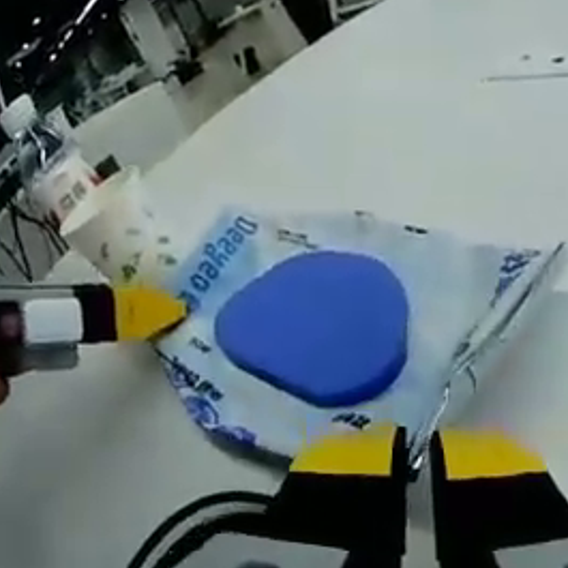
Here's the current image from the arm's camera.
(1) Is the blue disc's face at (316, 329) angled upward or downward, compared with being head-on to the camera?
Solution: up
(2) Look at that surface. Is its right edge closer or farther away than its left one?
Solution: closer
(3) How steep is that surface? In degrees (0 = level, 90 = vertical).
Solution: 3 degrees
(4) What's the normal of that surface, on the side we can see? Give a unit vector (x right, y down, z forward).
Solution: (-0.50, -0.63, -0.59)
